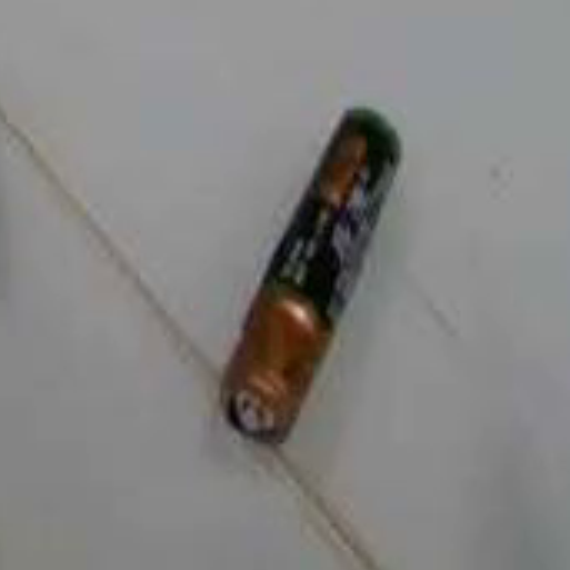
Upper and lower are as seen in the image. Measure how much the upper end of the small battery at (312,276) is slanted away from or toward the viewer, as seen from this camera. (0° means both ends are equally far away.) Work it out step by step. Ends: upper (381,115); lower (243,434)
Axis, lower to upper (right, down, forward): [0.41, -0.70, 0.58]
Result: 37° away
